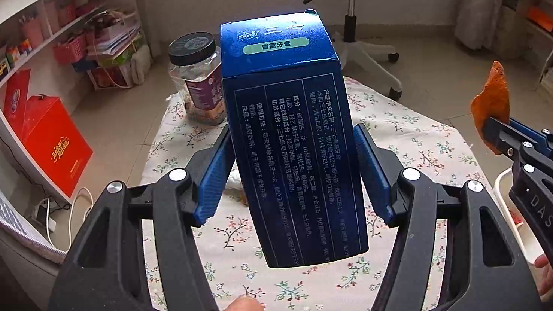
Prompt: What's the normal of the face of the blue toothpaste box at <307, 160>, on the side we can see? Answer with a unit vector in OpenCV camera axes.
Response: [0.01, 0.22, -0.98]

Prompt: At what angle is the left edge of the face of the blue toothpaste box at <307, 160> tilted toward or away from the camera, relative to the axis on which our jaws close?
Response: 5 degrees toward

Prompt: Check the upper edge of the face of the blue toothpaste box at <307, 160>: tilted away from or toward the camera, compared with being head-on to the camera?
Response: Toward

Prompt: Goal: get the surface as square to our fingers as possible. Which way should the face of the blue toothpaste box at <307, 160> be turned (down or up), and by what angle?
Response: Turn it 24 degrees down

